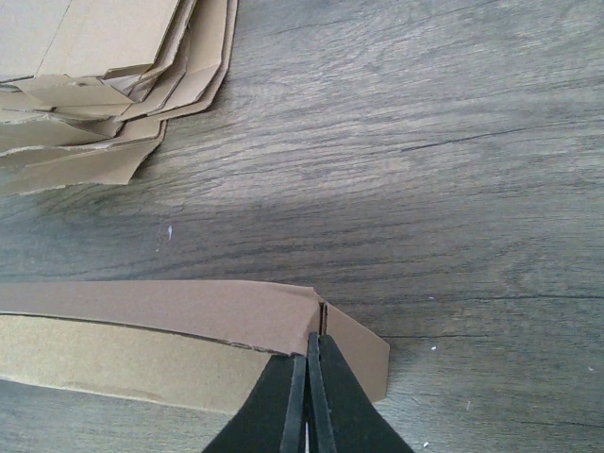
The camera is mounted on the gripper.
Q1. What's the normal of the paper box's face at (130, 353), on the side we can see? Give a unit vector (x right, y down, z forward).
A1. x=-0.36, y=-0.20, z=-0.91

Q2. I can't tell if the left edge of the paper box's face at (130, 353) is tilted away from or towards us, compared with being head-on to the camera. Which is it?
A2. away from us

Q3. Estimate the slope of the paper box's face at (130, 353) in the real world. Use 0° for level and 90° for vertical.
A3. 8 degrees

